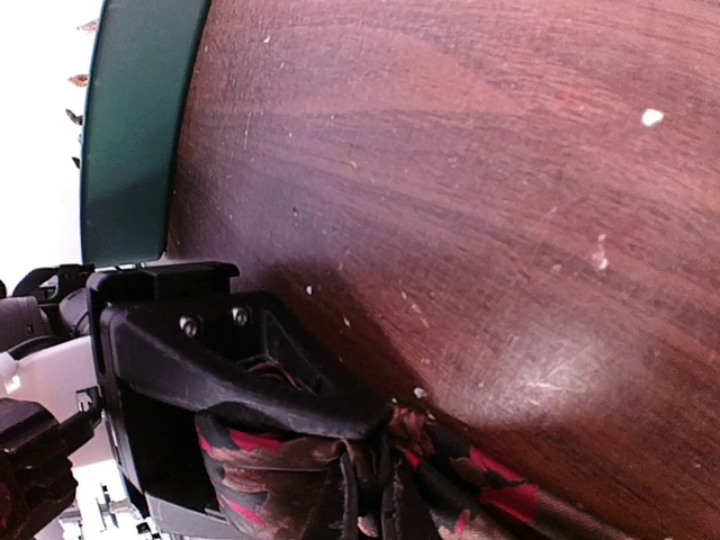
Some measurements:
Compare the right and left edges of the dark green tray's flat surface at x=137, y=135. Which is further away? right
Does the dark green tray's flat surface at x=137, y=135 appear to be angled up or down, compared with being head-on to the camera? down
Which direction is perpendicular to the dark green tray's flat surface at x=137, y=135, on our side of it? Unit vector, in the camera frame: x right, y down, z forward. x=0.62, y=0.55, z=-0.56
